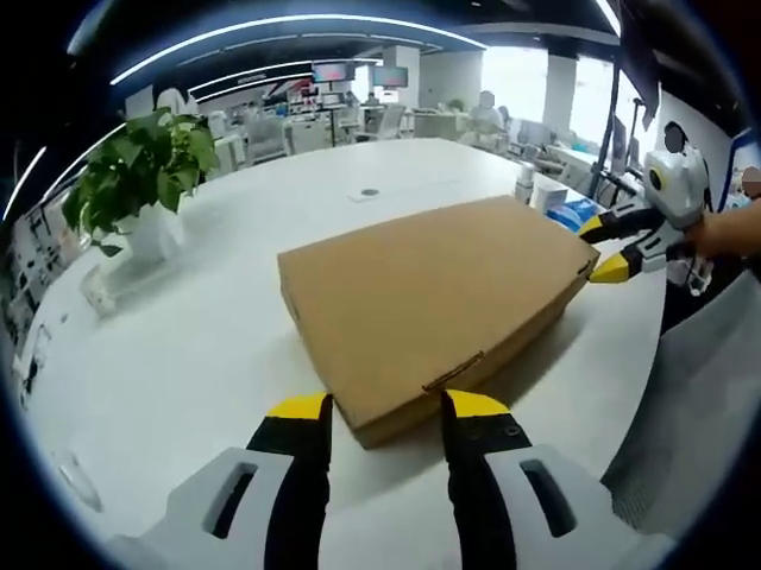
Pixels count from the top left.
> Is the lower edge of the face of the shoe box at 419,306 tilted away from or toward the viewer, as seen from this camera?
Toward the viewer.
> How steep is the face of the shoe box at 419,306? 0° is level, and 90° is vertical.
1 degree.
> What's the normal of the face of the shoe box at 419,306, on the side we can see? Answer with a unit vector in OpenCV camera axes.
x=0.00, y=-0.73, z=-0.69
